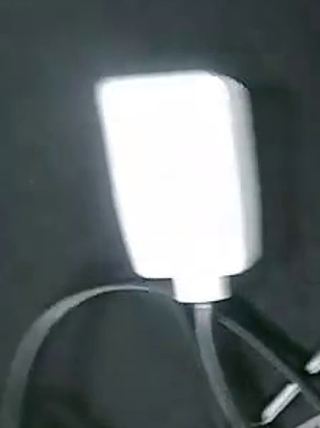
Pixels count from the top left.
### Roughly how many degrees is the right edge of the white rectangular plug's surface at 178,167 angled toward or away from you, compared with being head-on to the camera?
24° toward

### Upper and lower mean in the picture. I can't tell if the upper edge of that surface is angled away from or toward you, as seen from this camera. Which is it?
toward

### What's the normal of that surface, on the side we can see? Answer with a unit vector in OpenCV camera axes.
(-0.42, 0.23, -0.88)

